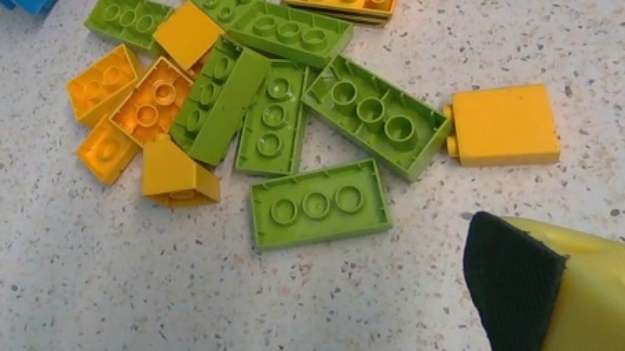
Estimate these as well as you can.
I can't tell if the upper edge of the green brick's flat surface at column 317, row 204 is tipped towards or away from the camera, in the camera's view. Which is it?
away from the camera
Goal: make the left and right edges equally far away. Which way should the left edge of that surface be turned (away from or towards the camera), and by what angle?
turn it towards the camera by 14 deg
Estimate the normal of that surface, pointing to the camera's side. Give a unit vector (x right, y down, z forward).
[-0.25, -0.25, -0.94]
